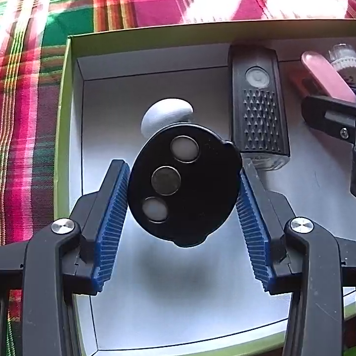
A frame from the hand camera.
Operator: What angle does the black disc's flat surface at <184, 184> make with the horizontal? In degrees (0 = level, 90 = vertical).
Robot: 29°
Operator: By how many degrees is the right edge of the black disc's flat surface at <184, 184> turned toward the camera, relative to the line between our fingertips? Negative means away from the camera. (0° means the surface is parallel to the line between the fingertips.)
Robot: 5
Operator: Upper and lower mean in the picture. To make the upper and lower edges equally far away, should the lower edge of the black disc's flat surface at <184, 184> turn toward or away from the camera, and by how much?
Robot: turn it toward the camera by 8°
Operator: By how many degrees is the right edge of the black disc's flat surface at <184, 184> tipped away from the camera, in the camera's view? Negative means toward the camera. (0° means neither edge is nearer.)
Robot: -4
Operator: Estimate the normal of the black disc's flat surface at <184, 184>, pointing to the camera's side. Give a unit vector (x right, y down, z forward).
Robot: [-0.08, 0.12, -0.99]
